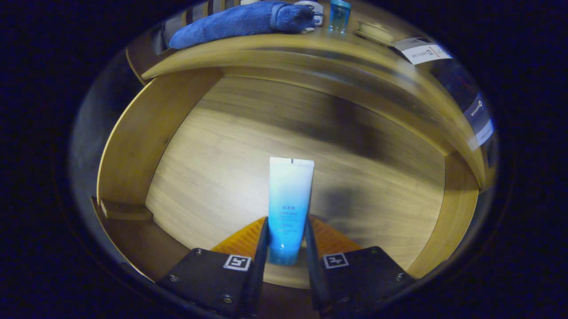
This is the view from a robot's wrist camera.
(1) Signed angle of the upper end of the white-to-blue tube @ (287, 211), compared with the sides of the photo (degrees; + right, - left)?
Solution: 6
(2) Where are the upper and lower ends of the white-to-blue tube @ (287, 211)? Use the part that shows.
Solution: (292, 158) and (281, 264)
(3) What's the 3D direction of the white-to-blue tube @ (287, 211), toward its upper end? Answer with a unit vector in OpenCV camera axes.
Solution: [0.08, -1.00, 0.04]
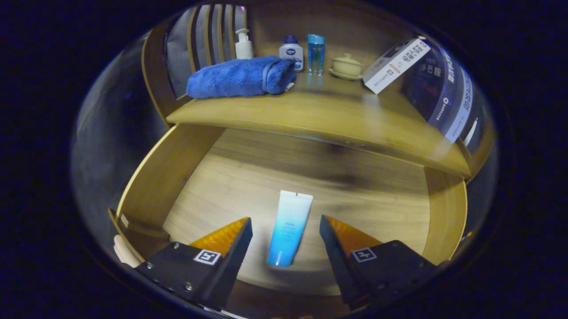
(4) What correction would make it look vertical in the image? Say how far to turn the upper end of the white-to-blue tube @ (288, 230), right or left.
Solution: Turn it left by 14 deg.
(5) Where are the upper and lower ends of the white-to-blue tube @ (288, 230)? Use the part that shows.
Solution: (297, 192) and (279, 266)
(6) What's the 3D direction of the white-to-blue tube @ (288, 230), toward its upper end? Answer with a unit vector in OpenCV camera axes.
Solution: [0.21, -0.77, 0.60]
